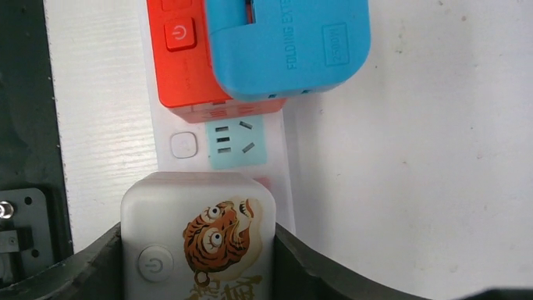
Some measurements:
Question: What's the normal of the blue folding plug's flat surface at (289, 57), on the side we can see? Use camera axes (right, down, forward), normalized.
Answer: (0.09, 0.04, -0.99)

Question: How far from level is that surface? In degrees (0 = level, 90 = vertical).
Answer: 5°

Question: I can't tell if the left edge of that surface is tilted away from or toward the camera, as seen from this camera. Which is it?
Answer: toward

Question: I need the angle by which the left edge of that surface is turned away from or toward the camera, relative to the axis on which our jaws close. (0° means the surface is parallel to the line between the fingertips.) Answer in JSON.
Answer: {"direction": "away", "degrees": 5}

